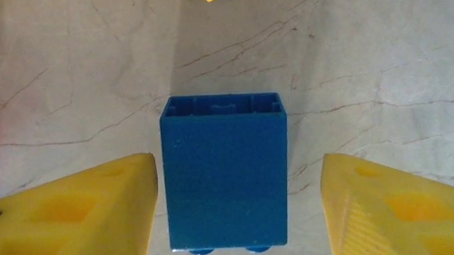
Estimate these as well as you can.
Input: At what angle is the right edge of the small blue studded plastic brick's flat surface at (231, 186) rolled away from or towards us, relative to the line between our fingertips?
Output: Away by 1 degree
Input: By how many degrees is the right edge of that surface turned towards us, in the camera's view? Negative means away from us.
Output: 0
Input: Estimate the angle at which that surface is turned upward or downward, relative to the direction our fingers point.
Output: Up by 16 degrees
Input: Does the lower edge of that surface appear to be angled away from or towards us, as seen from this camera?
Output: Away
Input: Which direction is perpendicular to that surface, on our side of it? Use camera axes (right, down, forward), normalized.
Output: (-0.01, 0.40, -0.92)
